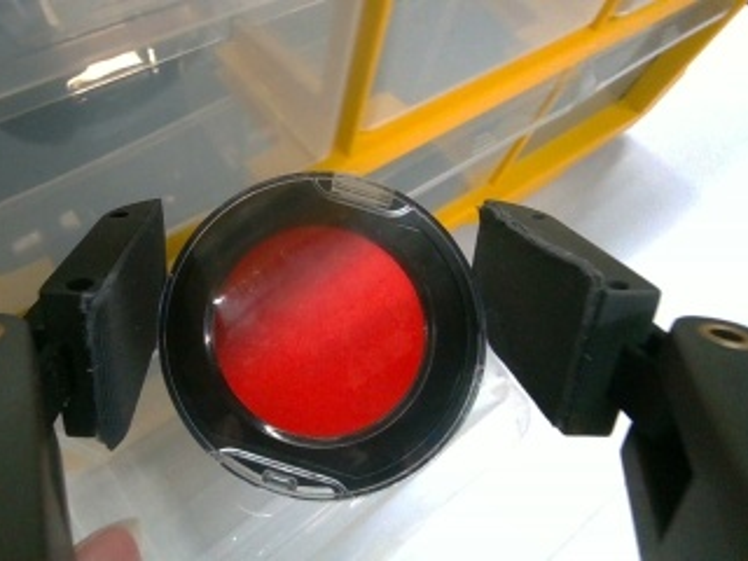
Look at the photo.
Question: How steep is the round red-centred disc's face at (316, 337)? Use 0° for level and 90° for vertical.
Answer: 17°

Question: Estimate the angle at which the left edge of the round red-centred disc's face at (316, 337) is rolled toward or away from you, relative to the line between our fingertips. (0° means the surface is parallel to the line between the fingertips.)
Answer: Toward me by 1°

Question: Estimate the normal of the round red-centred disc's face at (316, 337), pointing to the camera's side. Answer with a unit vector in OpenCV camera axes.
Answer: x=0.18, y=-0.19, z=-0.96

